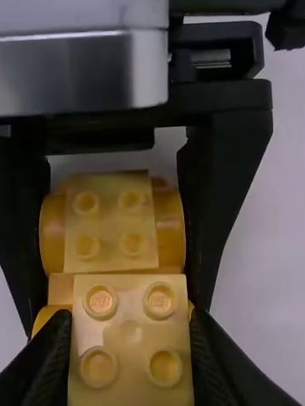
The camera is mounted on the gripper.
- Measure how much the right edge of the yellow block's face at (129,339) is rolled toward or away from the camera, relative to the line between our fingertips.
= 2 deg away
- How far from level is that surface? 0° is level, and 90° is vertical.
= 4 deg
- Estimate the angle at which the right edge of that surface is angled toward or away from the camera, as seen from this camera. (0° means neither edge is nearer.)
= 1 deg away
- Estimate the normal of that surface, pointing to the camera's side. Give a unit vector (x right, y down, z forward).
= (0.08, -0.43, -0.90)
